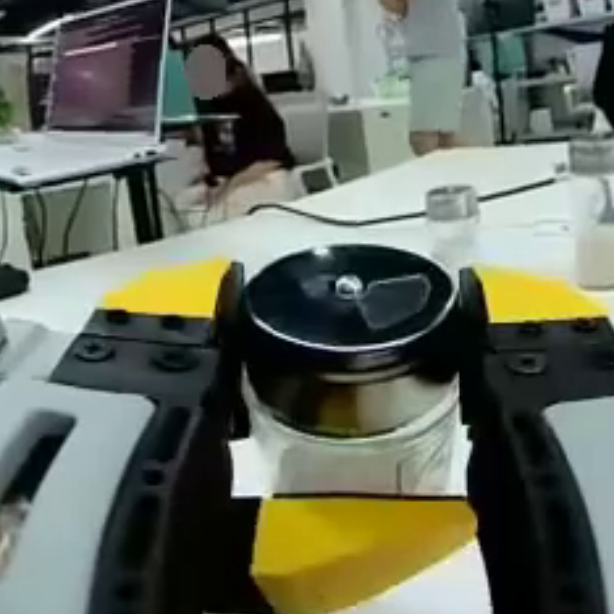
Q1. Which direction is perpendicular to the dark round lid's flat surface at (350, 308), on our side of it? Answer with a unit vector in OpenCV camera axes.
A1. (-0.06, -0.70, -0.71)

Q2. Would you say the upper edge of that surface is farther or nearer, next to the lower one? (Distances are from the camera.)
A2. Farther

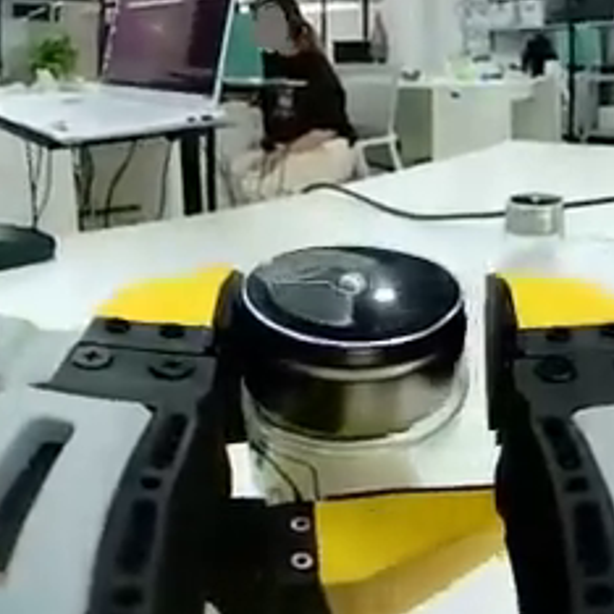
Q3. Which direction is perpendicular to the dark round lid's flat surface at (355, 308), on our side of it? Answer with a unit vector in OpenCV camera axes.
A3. (-0.02, -0.79, -0.61)

